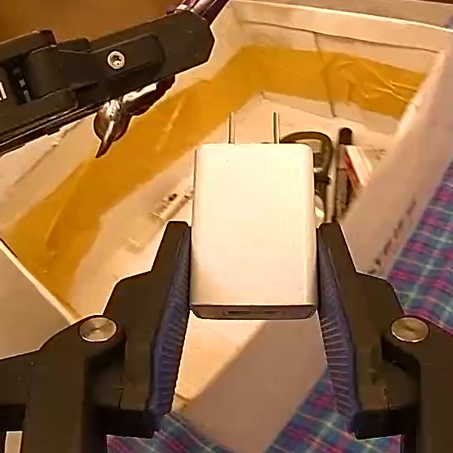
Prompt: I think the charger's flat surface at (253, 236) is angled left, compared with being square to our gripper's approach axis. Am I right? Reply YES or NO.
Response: YES

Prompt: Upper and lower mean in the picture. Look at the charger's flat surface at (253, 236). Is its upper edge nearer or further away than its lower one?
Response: further away

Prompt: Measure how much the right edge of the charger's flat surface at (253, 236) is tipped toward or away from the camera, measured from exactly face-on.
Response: 6° toward the camera

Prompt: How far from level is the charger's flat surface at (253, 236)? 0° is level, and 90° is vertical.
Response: 23°

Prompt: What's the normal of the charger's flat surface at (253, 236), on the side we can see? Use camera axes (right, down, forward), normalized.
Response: x=-0.15, y=-0.27, z=-0.95

